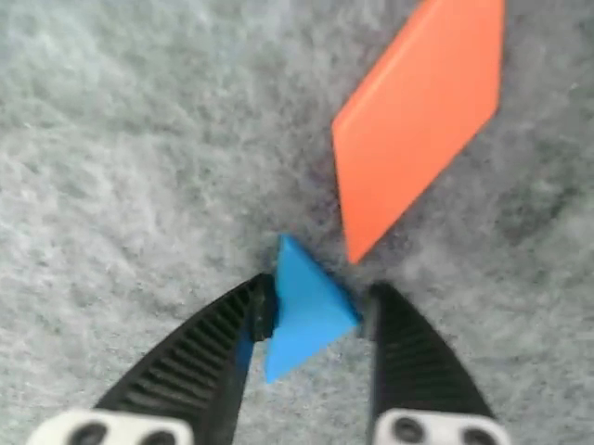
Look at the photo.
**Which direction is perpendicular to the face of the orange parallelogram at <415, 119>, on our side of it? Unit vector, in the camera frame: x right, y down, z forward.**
[-0.01, 0.46, -0.89]

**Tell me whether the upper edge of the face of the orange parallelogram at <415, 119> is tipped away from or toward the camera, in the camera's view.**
toward the camera

